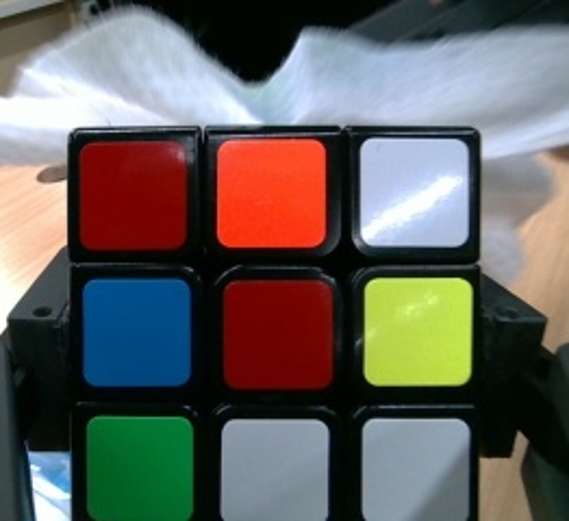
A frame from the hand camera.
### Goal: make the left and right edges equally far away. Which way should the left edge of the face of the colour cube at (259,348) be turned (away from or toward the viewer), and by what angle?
Turn it away from the viewer by 4 deg

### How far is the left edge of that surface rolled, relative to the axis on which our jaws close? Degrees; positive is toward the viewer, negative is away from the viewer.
-3

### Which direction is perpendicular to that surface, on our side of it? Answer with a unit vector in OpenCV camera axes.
x=0.12, y=0.00, z=-0.99

